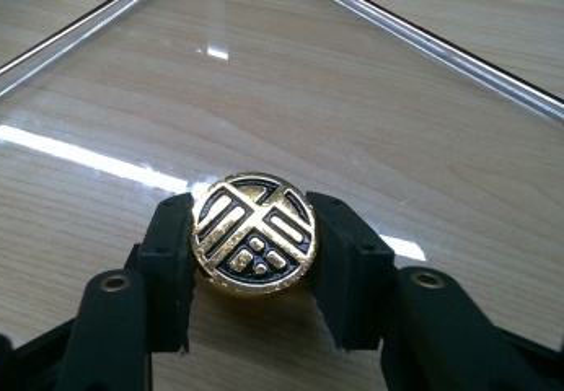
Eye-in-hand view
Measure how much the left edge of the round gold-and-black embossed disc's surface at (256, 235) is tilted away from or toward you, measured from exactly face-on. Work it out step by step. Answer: Normal (right, down, forward): x=0.08, y=-0.39, z=-0.92
Result: 1 degree toward
